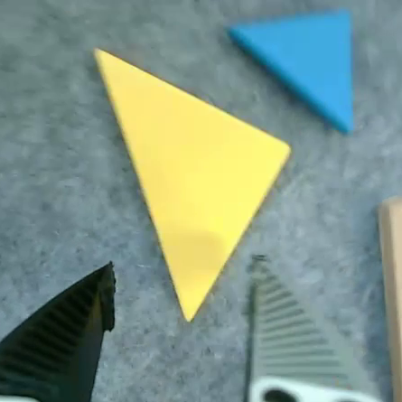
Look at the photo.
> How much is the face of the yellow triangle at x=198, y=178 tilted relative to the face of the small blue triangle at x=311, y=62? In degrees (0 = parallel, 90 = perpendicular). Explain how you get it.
Normal (right, down, forward): (0.04, 0.15, -0.99)
Other normal: (0.02, 0.18, -0.98)
Result: 2°
